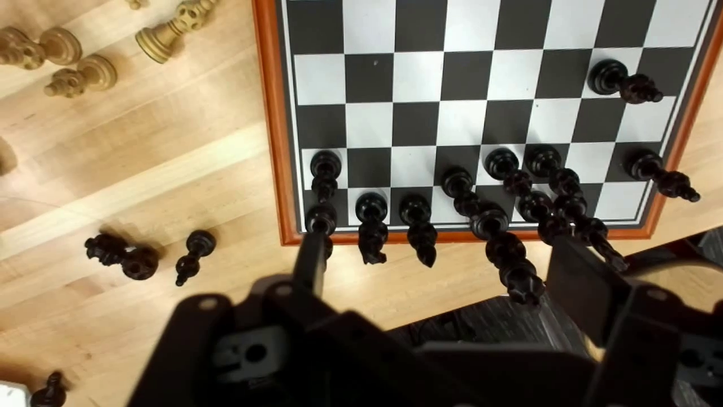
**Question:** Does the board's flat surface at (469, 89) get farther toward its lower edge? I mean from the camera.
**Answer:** Yes

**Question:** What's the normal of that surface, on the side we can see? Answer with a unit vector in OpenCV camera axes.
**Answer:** (0.01, 0.47, -0.88)

